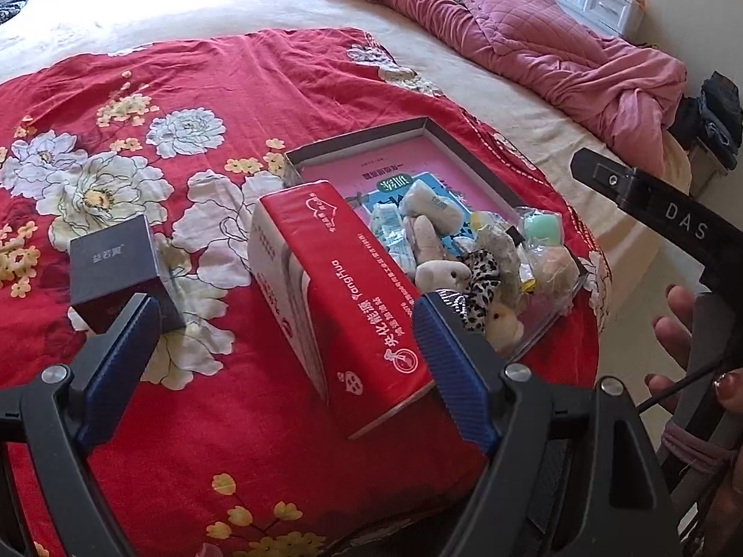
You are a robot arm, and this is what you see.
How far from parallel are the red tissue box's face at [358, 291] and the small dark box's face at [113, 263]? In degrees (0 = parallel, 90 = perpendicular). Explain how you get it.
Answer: Normal (right, down, forward): (0.29, -0.55, -0.78)
Other normal: (0.11, -0.58, -0.81)
Result: 11 deg.
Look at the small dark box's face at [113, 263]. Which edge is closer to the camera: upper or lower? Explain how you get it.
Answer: Normal (right, down, forward): (0.11, -0.58, -0.81)
Result: The lower edge.
